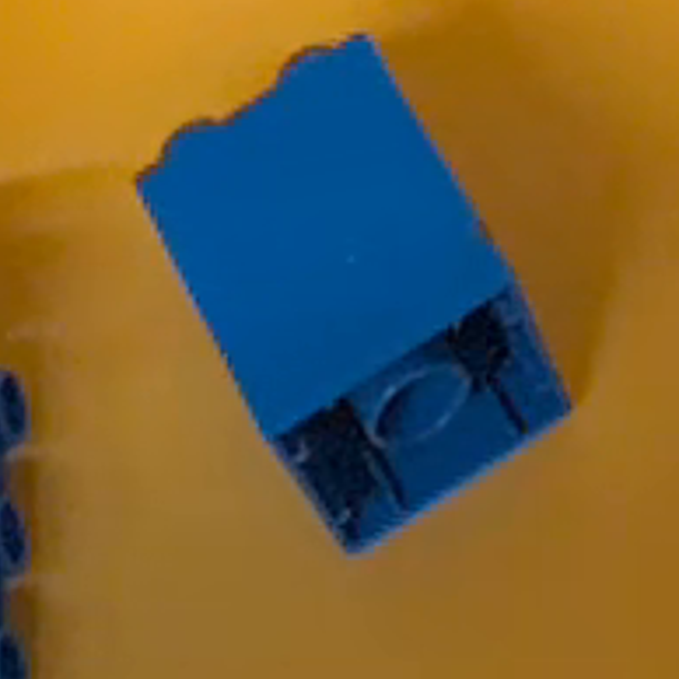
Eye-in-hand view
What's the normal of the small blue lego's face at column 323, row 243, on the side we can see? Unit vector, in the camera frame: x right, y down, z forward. x=-0.32, y=-0.44, z=-0.84
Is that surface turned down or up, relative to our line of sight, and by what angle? 30 degrees up
